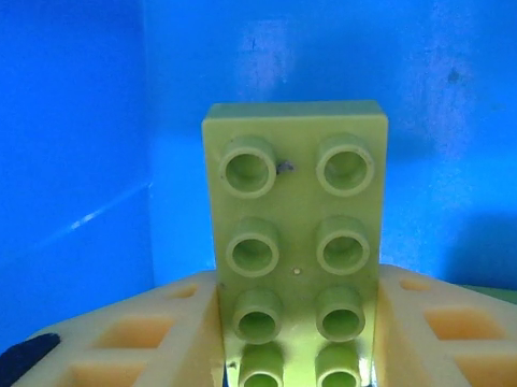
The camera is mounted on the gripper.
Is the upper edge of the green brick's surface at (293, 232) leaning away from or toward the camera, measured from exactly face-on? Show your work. Normal (right, down, forward): x=-0.07, y=0.42, z=-0.90
Result: Toward.
